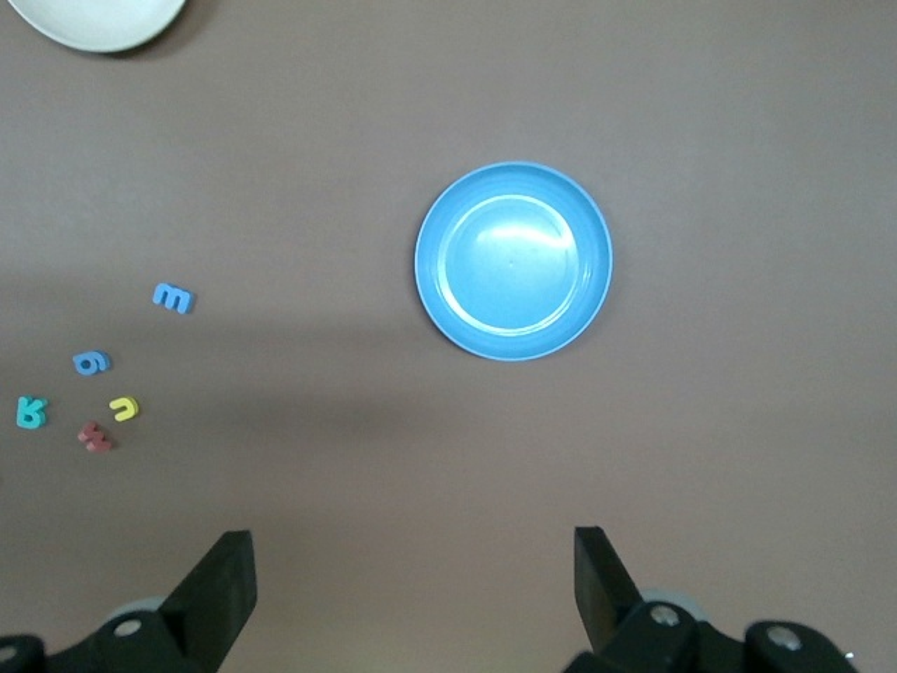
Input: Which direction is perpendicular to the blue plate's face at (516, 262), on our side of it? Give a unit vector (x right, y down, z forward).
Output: (-0.02, 0.15, -0.99)
